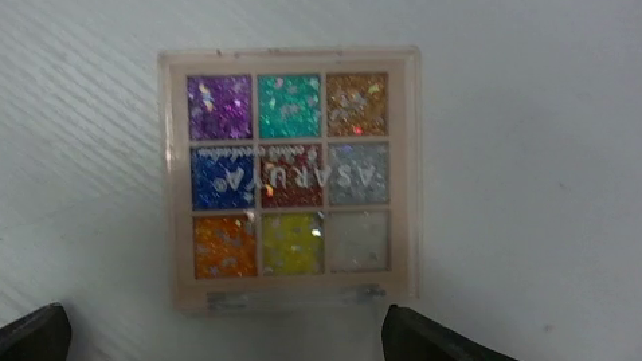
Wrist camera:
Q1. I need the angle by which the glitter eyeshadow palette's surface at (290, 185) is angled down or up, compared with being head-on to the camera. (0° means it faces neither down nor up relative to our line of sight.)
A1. 2 degrees up

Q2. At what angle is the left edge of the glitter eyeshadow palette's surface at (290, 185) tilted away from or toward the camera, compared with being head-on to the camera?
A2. 12 degrees toward the camera

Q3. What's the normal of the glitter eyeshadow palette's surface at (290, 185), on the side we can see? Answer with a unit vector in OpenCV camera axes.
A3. [0.26, -0.04, -0.97]

